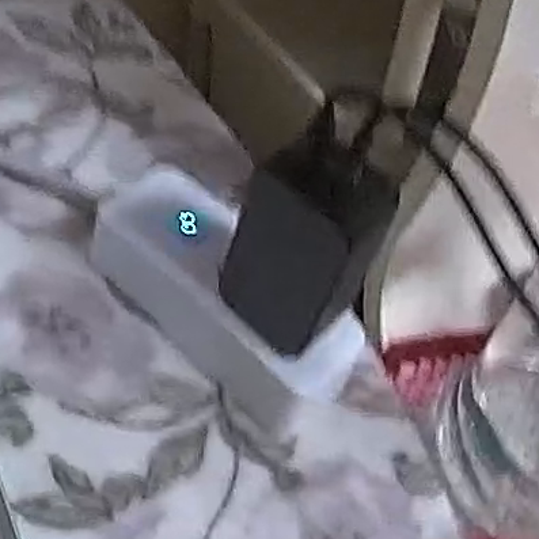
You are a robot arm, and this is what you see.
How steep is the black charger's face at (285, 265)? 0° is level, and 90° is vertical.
89°
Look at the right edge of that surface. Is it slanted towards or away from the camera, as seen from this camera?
towards
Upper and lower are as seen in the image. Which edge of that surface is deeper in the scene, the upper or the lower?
lower
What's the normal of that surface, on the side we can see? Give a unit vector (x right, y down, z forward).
(-0.55, 0.48, -0.68)
